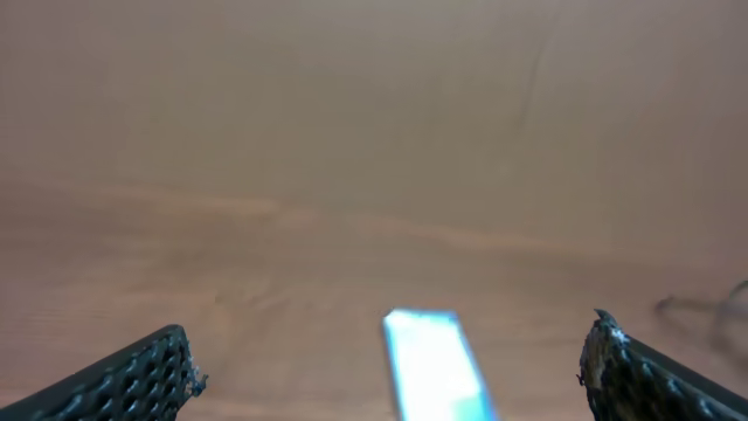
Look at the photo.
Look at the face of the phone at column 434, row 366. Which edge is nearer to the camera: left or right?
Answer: left
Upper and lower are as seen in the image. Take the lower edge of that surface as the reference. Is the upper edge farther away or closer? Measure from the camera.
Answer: farther away
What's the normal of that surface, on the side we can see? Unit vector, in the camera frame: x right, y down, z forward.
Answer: [0.15, -0.89, -0.43]
